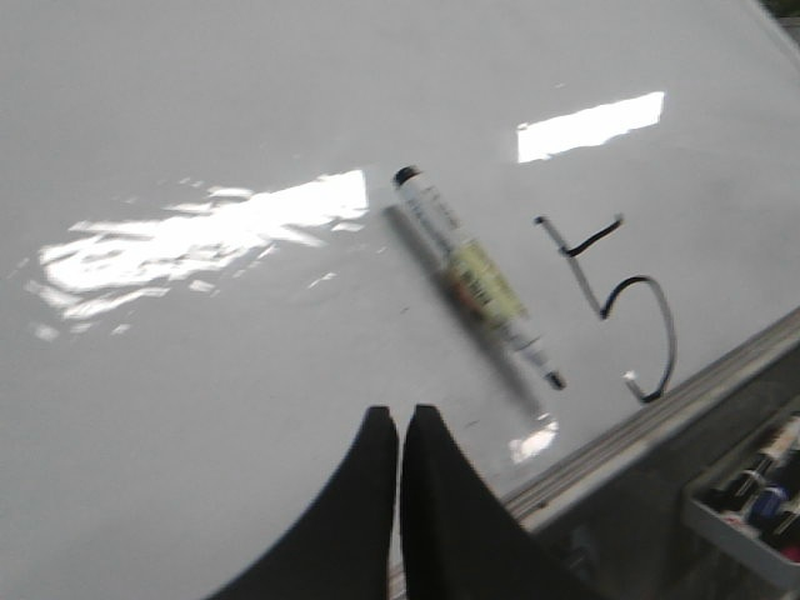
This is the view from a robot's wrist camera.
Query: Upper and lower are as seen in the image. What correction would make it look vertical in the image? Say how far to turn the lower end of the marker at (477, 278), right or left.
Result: Turn it left by 36°.
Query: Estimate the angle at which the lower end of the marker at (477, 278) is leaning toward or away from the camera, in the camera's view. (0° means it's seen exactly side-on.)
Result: Toward the camera by 4°.
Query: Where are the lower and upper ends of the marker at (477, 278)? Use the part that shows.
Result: (559, 390) and (399, 171)
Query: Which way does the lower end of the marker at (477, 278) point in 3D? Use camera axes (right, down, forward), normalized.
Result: [0.57, 0.81, -0.12]
